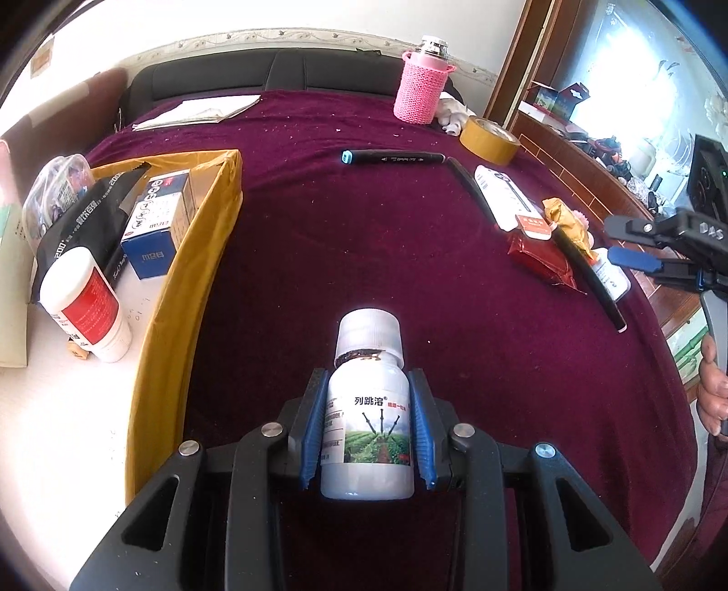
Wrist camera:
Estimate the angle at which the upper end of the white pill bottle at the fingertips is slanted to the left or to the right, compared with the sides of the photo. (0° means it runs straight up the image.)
1 degree right
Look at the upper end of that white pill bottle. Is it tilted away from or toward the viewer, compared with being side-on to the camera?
away
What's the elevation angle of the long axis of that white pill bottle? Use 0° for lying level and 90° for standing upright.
9 degrees
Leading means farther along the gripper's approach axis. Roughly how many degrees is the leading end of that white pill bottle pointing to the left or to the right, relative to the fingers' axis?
2 degrees right
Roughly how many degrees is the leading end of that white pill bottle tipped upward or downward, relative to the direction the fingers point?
29 degrees up
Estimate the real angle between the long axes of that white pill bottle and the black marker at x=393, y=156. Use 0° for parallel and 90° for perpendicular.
58 degrees
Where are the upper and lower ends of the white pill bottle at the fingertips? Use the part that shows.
x=370, y=308 and x=367, y=500
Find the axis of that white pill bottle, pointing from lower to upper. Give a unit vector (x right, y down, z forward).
x=0.02, y=-0.66, z=0.75
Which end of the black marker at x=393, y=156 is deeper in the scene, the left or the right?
right
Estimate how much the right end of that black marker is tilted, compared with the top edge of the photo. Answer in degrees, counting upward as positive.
-1
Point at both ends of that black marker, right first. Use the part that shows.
x=445, y=159 and x=341, y=157
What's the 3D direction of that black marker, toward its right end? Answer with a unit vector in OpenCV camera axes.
x=0.85, y=-0.27, z=0.45
